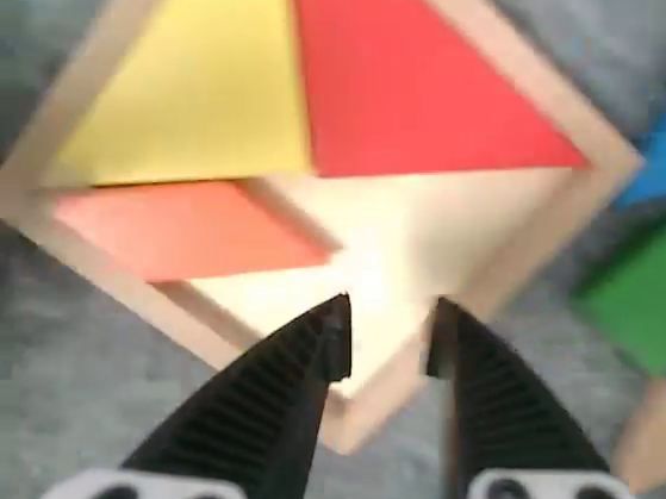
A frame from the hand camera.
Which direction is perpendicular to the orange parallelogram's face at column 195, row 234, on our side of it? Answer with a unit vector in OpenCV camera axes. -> [-0.10, 0.35, -0.93]
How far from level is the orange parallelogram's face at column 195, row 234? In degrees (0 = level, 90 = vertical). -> 2 degrees
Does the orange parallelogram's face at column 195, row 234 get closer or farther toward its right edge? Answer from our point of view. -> closer
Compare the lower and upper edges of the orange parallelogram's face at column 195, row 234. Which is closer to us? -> the upper edge
